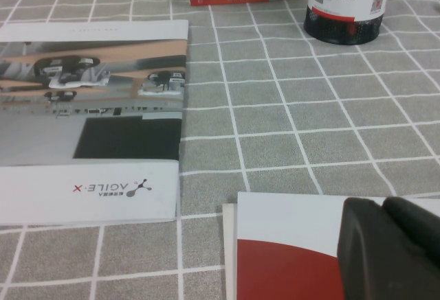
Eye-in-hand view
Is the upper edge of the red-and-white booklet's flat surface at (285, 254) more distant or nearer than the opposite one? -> more distant
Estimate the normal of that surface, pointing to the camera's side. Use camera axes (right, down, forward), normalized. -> x=-0.01, y=-0.74, z=-0.67
